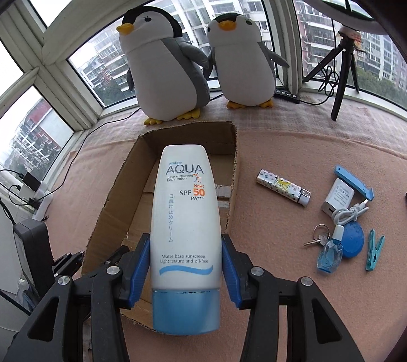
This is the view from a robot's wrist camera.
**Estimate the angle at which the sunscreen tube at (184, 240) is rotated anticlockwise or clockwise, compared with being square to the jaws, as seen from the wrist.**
anticlockwise by 2°

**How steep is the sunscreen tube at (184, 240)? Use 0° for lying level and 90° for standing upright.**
5°

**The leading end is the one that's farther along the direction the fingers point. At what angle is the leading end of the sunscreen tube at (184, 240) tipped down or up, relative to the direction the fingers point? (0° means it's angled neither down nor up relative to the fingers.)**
up by 48°

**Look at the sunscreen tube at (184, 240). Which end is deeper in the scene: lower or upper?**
upper

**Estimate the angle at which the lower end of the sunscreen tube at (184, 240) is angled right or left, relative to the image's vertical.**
right by 1°

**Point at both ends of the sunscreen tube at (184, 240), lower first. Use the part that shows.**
(187, 335) and (182, 144)

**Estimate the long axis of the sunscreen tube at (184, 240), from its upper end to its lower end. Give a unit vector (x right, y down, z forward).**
(0.07, 0.86, -0.51)

